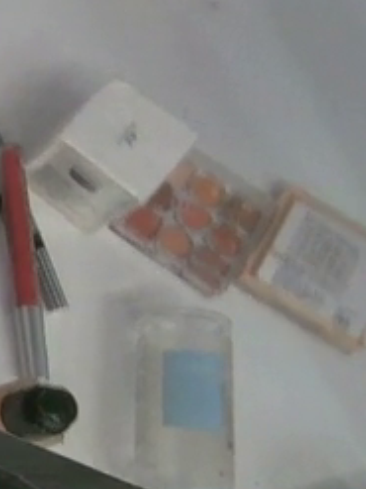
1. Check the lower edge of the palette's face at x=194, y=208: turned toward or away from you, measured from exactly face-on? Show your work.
Normal (right, down, forward): x=0.57, y=-0.35, z=-0.74
Result: toward
